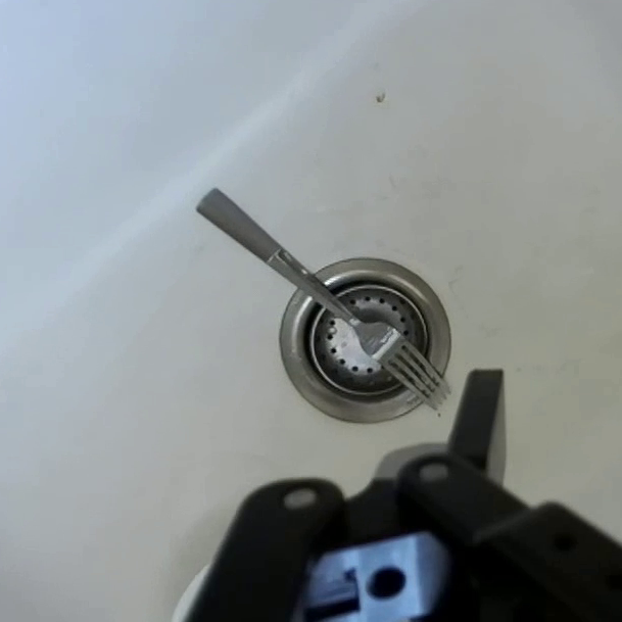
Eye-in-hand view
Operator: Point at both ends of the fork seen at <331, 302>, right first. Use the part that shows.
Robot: <447, 397> and <203, 196>
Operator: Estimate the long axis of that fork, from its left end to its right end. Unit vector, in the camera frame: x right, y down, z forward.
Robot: [0.75, 0.65, -0.09]
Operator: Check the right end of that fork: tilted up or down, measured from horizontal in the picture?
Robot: down
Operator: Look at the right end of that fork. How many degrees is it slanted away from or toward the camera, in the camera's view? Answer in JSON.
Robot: {"direction": "toward", "degrees": 5}
